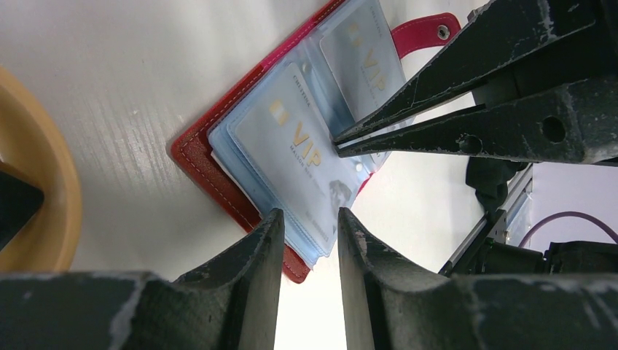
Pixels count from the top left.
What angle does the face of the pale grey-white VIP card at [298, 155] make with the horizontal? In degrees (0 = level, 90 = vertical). 4°.
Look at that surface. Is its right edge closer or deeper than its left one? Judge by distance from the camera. Deeper.
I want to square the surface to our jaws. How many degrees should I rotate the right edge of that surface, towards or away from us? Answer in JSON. {"turn": "towards", "degrees": 48}
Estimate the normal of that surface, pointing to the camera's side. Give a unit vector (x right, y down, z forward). (0.73, 0.04, -0.68)
